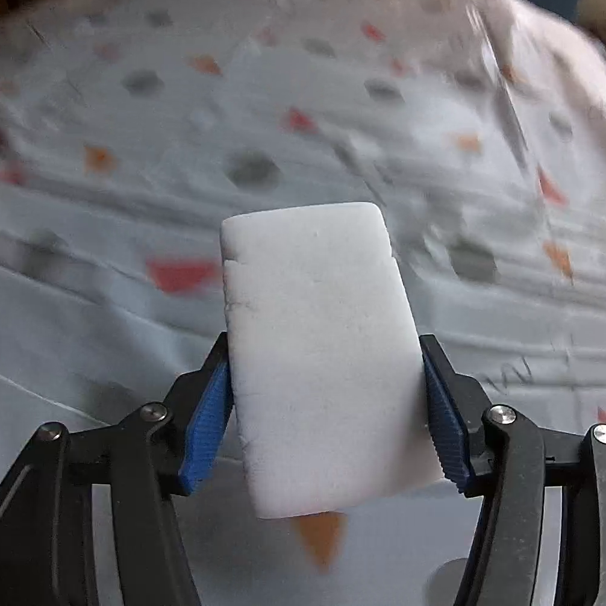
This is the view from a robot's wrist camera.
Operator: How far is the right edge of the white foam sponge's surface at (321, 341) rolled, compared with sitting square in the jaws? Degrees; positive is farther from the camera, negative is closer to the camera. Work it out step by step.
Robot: Normal (right, down, forward): [0.02, -0.35, -0.94]
Line between the fingertips: [1.00, 0.01, -0.06]
Result: 4
